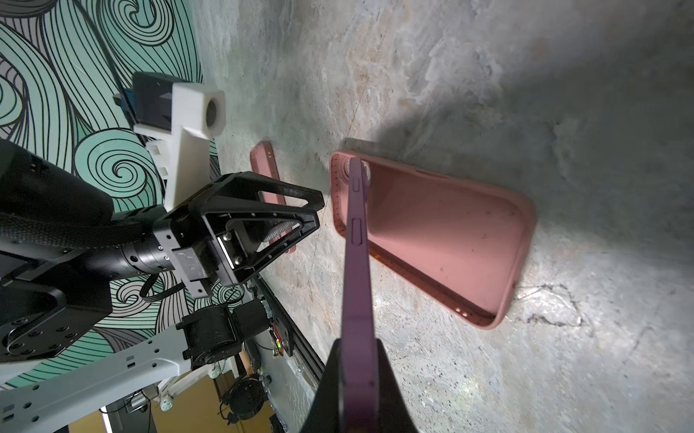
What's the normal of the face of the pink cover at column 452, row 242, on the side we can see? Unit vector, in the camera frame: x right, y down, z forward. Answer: (-0.78, 0.25, -0.57)
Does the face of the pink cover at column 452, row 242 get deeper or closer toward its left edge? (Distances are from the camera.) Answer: deeper
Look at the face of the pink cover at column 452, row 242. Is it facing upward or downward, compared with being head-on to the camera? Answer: down
